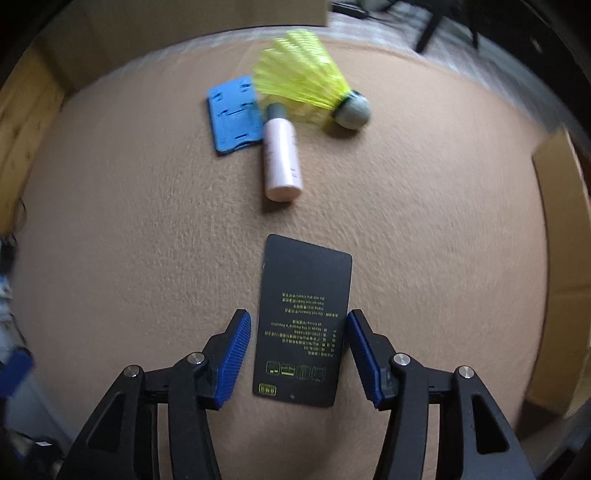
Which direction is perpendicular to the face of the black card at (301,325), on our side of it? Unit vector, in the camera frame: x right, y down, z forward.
[-0.07, -0.21, -0.98]
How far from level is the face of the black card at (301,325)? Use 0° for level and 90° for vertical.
0°.
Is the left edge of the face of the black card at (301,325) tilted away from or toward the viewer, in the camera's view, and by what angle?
2° away.
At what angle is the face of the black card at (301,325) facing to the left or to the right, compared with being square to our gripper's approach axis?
4° left.
